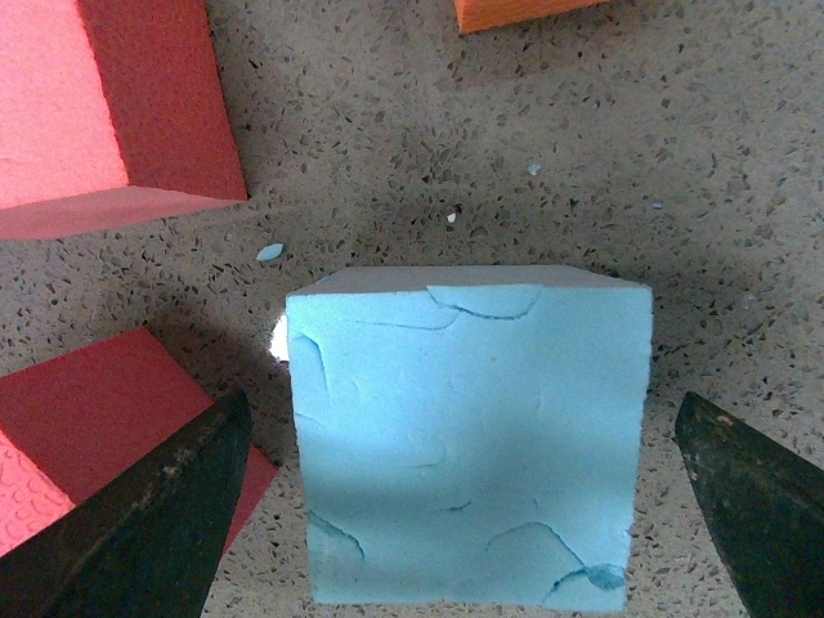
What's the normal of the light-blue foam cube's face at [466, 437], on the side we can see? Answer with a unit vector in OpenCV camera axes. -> [-0.03, 0.14, -0.99]
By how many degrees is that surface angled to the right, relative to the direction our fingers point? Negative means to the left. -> -2
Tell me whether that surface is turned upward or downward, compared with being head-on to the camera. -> downward
